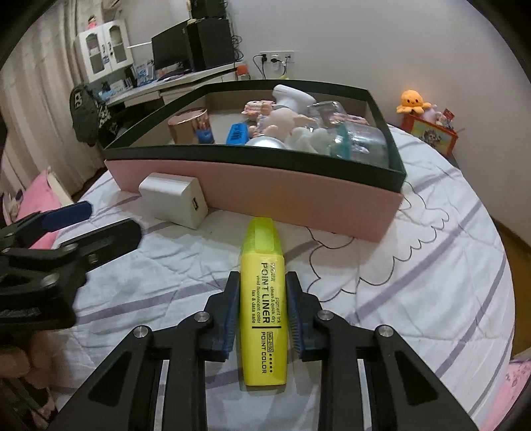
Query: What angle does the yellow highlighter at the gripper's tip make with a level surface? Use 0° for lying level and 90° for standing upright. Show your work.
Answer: Ends: lower <263, 388>; upper <263, 217>
Axis, upper to lower (right, down, forward): [0.01, 0.79, -0.61]
Up: [-0.08, -0.68, -0.73]
Result: 6 deg
